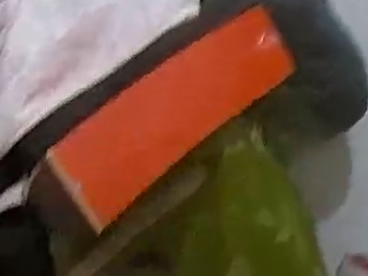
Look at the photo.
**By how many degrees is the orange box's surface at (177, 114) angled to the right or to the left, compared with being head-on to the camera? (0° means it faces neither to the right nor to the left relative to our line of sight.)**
26° right

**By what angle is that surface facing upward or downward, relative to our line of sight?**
13° up

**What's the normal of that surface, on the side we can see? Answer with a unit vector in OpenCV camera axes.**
[0.44, -0.18, -0.88]

